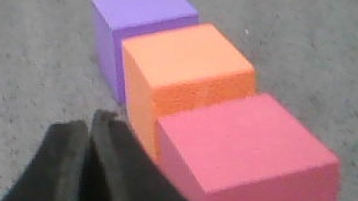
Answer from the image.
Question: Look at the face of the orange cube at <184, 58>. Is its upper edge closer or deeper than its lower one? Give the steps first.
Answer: Normal (right, down, forward): [-0.04, -0.84, -0.53]
Result: deeper

